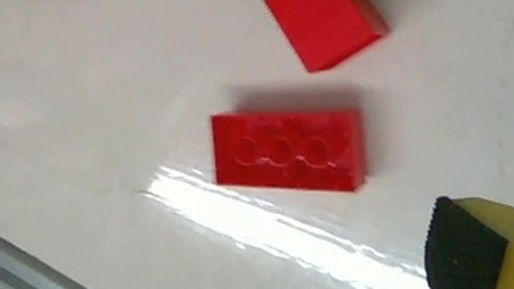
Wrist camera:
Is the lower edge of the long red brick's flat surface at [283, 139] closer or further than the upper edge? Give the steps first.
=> Normal (right, down, forward): (-0.38, 0.16, -0.91)
Result: further
